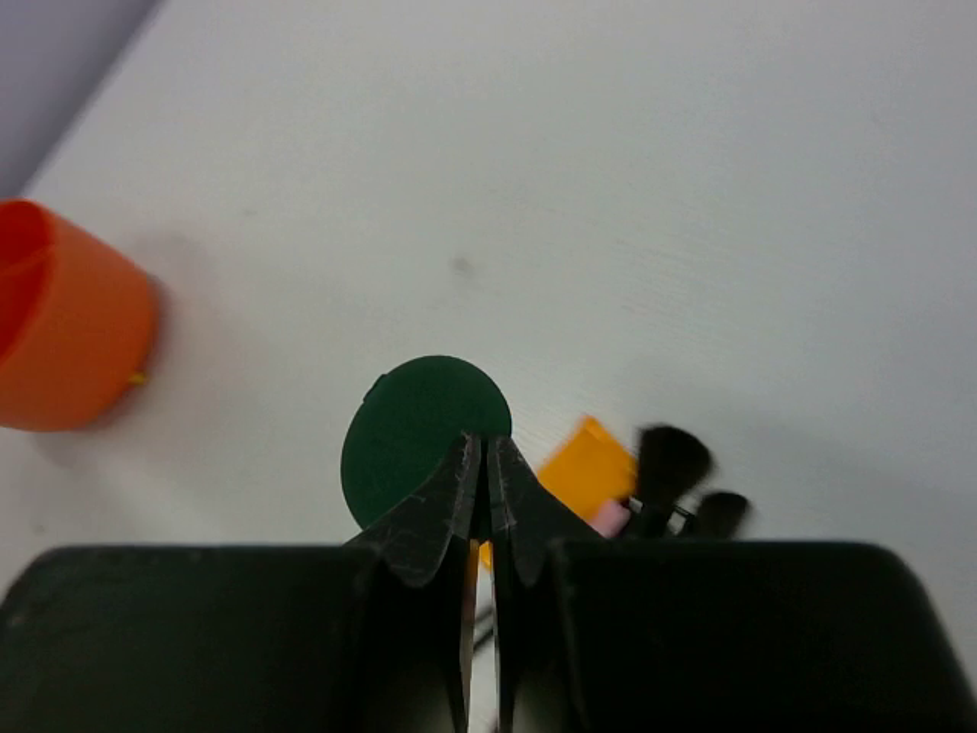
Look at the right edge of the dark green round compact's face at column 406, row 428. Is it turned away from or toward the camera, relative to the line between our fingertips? toward
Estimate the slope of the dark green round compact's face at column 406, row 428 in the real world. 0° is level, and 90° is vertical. 8 deg
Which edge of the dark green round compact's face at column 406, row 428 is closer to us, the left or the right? the right edge
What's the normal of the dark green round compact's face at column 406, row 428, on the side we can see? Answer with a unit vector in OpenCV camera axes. [-0.25, -0.22, -0.94]
